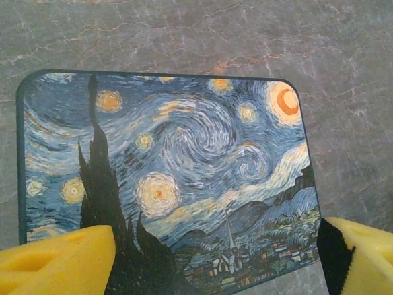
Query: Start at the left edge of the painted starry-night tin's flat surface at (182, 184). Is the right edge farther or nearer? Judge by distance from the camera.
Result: Farther.
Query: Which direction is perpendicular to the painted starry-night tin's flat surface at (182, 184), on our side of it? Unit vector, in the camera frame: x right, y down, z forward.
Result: (0.37, -0.14, -0.92)
